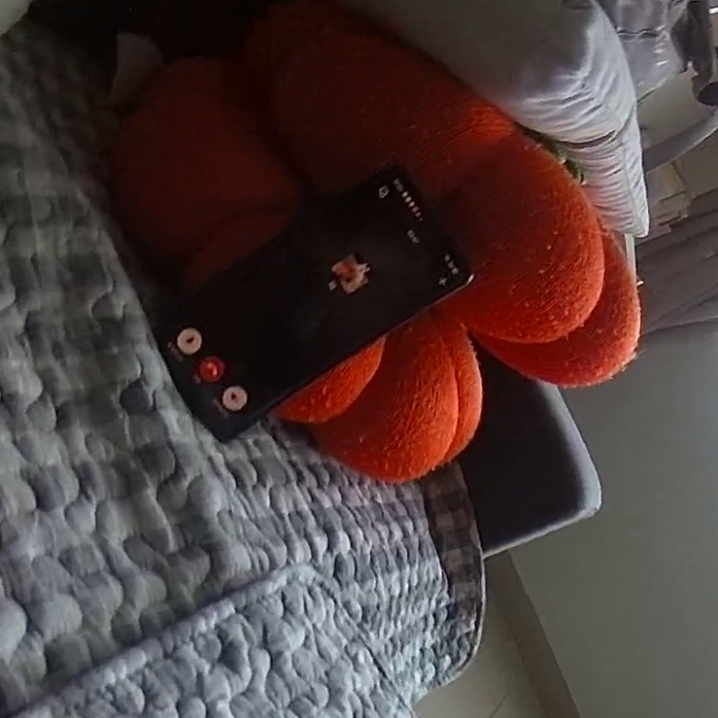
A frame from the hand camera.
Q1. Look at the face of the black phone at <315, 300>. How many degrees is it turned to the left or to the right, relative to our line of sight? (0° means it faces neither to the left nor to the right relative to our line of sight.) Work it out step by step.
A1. Normal (right, down, forward): x=0.07, y=0.18, z=-0.98
Result: 1° right

